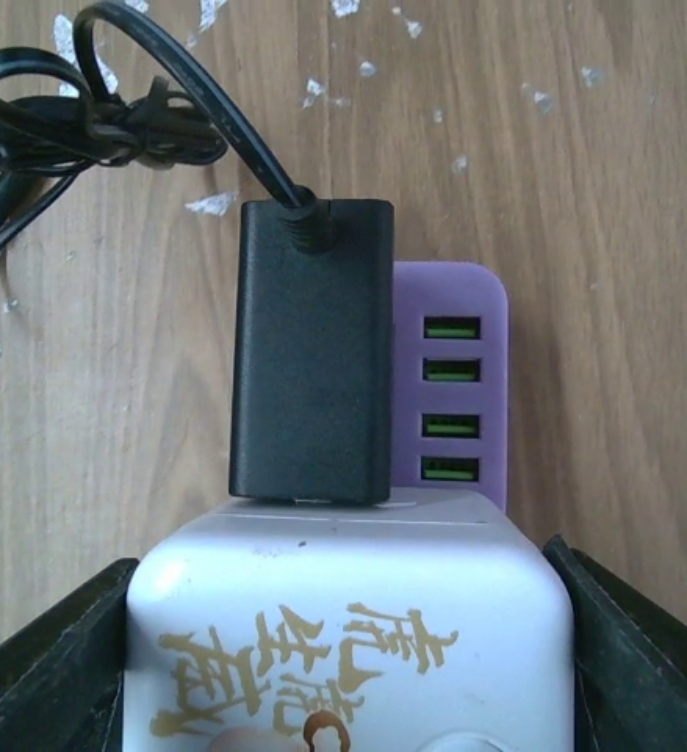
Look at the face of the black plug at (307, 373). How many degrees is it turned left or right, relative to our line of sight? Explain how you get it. Normal (right, down, forward): x=-0.01, y=-0.15, z=-0.99
Result: 4 deg left
